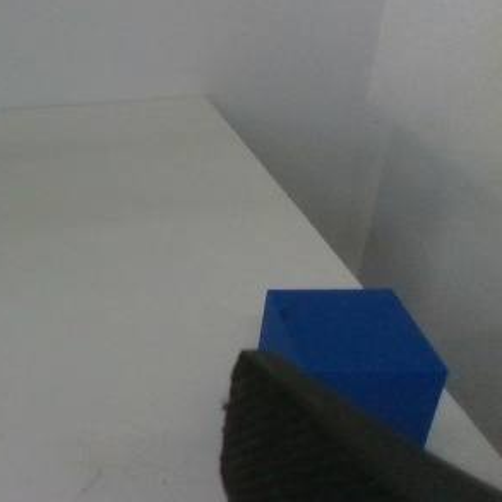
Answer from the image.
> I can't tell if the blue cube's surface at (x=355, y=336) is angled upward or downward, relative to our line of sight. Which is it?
Upward
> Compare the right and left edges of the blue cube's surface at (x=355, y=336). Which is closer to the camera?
The left edge
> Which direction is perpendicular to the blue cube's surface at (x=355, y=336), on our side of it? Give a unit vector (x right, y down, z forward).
[0.15, -0.85, -0.51]
